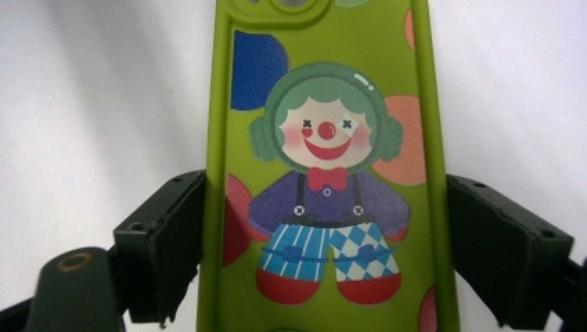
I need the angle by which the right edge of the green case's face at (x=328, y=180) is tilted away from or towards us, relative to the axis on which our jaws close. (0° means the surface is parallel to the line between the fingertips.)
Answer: Towards us by 1 degree
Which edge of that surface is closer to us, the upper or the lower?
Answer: The lower edge
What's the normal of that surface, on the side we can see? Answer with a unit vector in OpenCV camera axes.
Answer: (-0.01, -0.22, -0.98)
